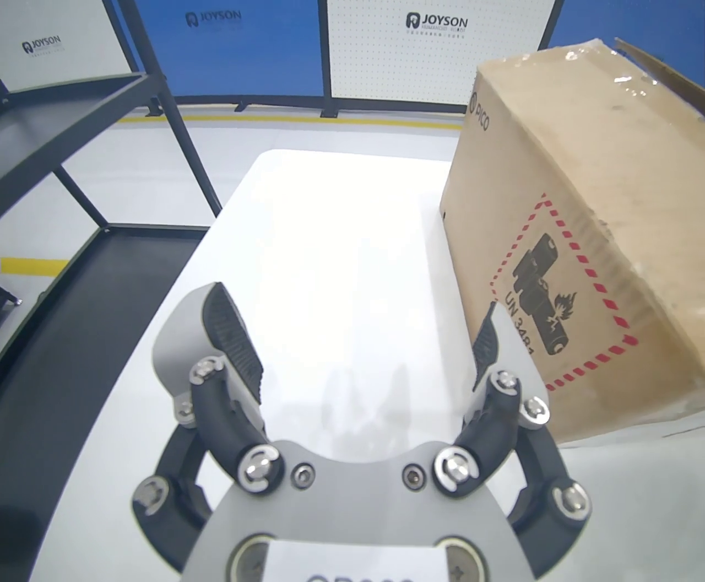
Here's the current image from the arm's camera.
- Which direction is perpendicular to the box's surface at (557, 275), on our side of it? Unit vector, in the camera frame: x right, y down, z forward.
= [-1.00, 0.02, 0.05]
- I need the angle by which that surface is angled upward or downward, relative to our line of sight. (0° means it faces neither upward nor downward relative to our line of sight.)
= 0°
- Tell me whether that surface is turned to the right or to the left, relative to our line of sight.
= left
